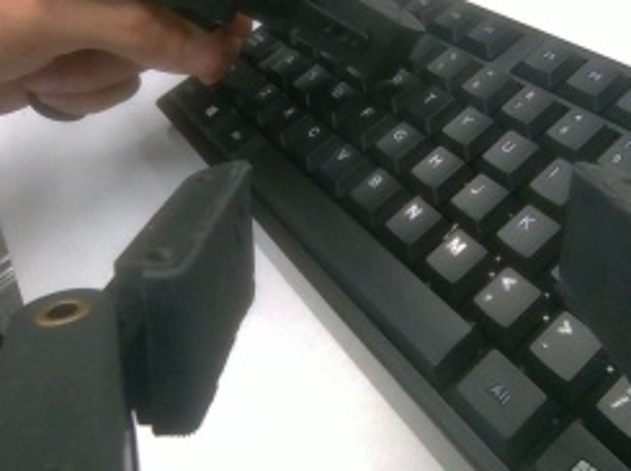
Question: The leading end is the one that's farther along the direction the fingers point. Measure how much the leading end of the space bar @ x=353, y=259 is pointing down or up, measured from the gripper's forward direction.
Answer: Up by 17°

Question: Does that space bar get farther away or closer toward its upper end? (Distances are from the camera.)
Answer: Farther away

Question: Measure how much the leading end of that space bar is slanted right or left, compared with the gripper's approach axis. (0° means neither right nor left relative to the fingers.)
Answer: Left by 37°

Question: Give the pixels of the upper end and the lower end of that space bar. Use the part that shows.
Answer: x=250, y=155 and x=461, y=367

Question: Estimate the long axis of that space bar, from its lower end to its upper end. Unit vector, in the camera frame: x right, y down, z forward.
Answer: (-0.53, -0.55, 0.64)

